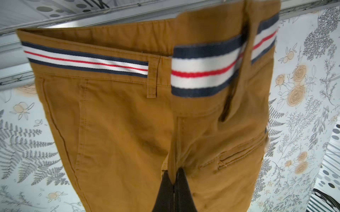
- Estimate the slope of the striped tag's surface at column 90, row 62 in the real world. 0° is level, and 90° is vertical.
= 8°
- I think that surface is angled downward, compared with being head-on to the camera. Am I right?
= yes
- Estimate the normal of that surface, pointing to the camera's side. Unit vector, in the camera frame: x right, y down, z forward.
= [0.06, 0.42, -0.91]
